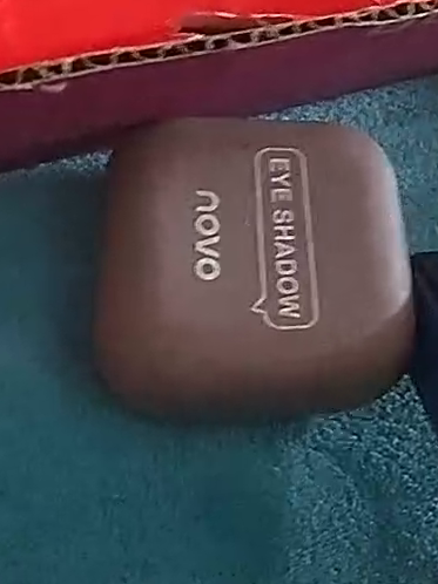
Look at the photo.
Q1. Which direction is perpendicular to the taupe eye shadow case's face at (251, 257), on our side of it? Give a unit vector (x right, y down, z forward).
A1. x=0.11, y=-0.33, z=-0.94

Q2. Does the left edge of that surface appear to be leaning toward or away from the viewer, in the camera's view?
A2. toward

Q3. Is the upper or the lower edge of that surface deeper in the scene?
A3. upper

